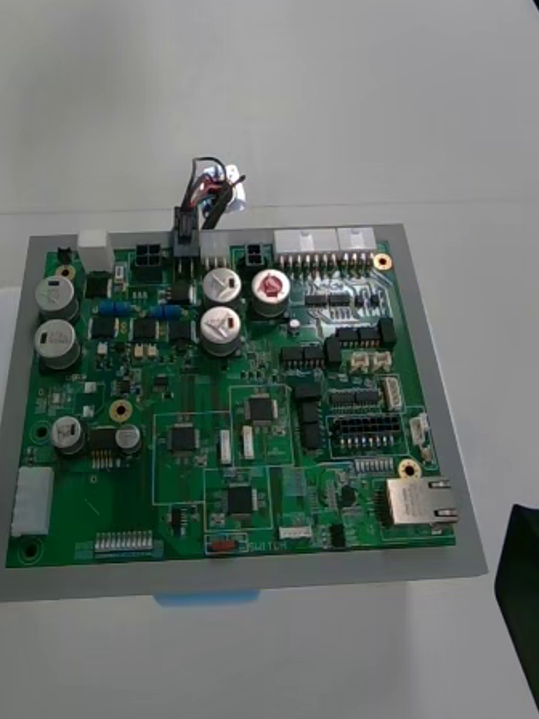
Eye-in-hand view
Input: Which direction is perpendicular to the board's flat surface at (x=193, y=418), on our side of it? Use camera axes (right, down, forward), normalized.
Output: [0.04, -0.37, -0.93]
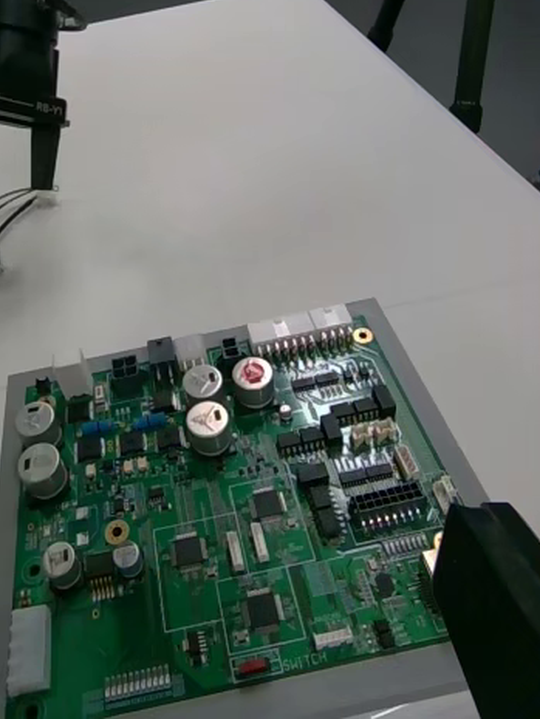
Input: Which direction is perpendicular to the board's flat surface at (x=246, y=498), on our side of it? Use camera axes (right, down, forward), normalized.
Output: [-0.07, -0.61, -0.79]
